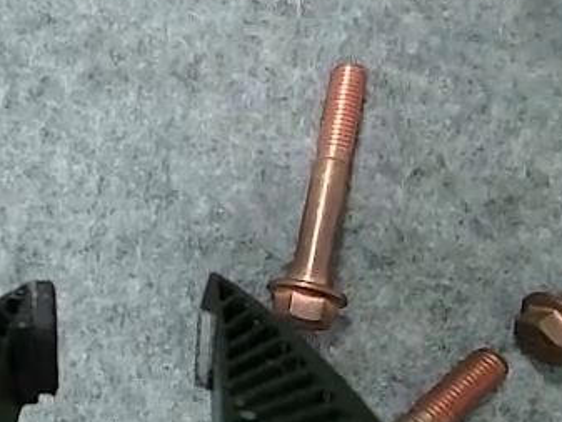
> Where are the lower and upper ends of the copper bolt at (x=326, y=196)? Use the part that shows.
(x=302, y=326) and (x=351, y=63)
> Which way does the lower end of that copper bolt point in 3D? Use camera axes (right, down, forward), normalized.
x=-0.19, y=0.93, z=-0.33
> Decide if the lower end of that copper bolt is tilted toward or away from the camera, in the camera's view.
Toward
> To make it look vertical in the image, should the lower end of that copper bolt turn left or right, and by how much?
Turn it 11 deg right
